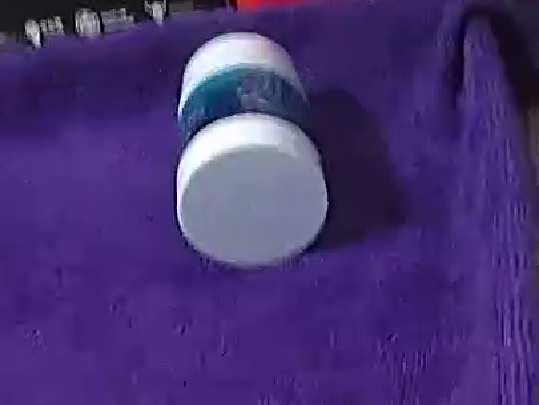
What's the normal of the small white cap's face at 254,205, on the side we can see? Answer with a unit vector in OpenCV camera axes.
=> (0.04, 0.49, -0.87)
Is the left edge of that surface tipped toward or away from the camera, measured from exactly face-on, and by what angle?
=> toward the camera by 2 degrees
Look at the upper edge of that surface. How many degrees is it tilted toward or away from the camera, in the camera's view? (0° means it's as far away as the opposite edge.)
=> toward the camera by 30 degrees
